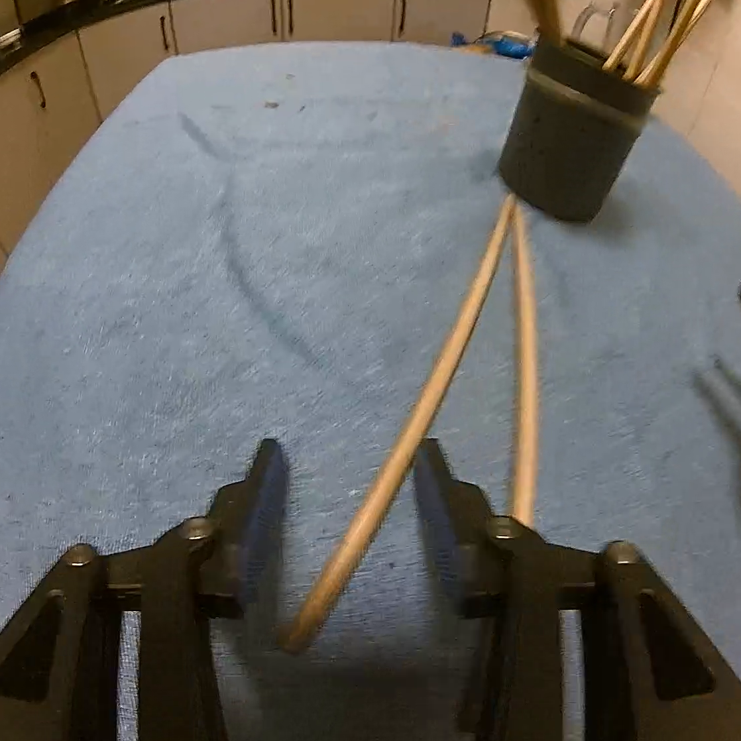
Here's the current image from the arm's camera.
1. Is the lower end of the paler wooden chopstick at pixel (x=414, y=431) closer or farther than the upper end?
Closer
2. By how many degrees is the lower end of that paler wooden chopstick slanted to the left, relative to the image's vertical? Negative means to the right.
27
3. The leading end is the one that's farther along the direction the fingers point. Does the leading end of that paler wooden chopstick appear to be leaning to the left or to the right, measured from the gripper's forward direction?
To the right
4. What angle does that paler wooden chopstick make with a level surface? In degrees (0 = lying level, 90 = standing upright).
0°
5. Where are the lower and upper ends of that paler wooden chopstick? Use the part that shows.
(x=289, y=651) and (x=516, y=197)
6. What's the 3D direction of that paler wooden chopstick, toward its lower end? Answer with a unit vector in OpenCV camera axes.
x=-0.45, y=0.74, z=-0.49
